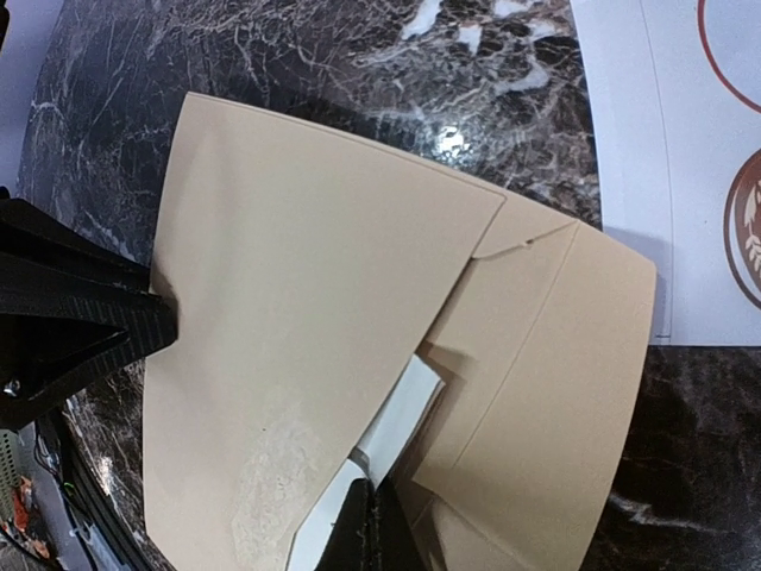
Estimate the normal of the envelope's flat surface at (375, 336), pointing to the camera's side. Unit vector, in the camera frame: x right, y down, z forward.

[-0.47, 0.09, -0.88]

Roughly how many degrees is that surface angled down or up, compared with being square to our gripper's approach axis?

up by 20°

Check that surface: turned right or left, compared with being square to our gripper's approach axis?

left

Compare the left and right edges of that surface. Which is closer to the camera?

right

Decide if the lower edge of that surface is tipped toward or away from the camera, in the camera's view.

away

